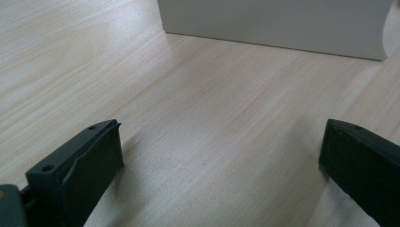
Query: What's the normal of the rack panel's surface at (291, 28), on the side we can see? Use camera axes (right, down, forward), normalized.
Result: x=-0.19, y=0.83, z=-0.52
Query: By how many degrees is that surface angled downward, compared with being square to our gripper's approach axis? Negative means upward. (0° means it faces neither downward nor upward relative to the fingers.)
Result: 40
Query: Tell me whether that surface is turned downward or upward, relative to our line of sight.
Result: down
